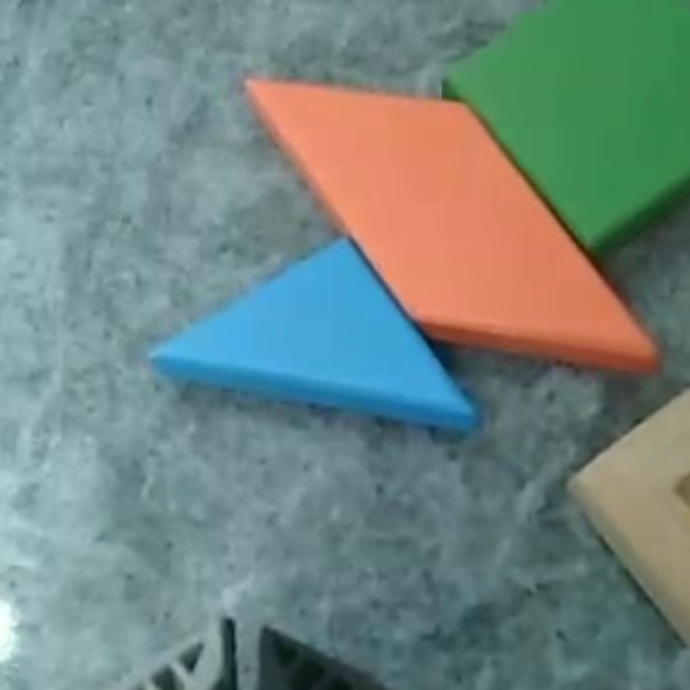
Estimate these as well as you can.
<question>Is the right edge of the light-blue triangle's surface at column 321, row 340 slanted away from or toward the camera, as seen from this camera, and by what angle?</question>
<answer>0 degrees.</answer>
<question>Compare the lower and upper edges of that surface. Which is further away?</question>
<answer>Upper.</answer>
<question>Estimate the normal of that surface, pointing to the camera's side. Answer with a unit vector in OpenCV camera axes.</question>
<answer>(0.01, -0.39, -0.92)</answer>
